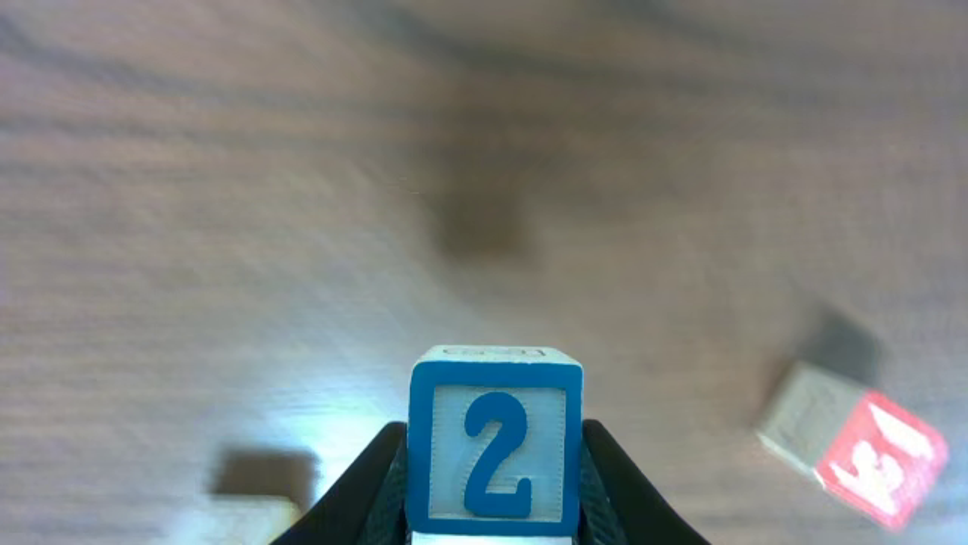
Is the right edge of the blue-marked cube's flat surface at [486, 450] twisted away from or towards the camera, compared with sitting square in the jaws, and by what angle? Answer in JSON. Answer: {"direction": "away", "degrees": 1}
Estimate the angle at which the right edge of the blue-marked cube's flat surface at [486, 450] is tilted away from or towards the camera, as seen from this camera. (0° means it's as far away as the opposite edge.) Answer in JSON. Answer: {"direction": "away", "degrees": 1}
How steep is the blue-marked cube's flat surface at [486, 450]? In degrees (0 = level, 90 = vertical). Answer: 10 degrees
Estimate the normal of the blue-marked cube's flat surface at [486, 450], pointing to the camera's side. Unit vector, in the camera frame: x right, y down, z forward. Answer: (0.01, -0.08, -1.00)
